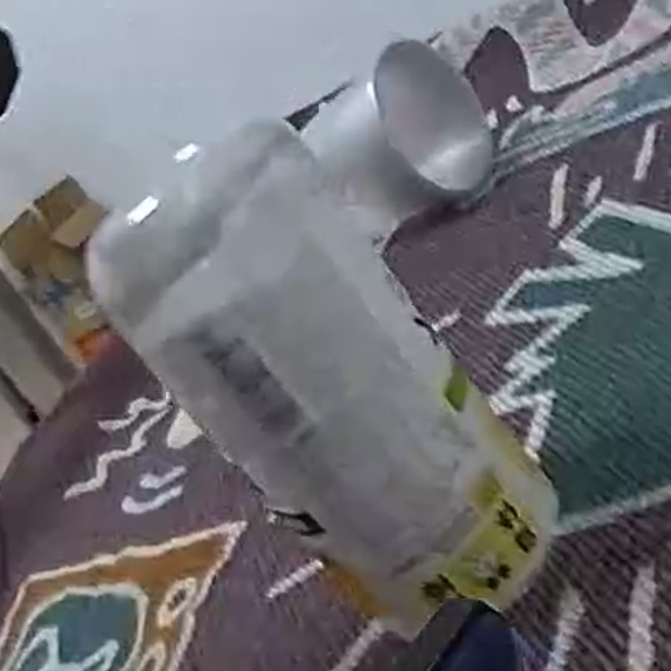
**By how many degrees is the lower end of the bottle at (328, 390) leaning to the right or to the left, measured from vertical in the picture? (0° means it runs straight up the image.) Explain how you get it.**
Ends: lower (511, 597); upper (163, 169)
Result: right by 39 degrees

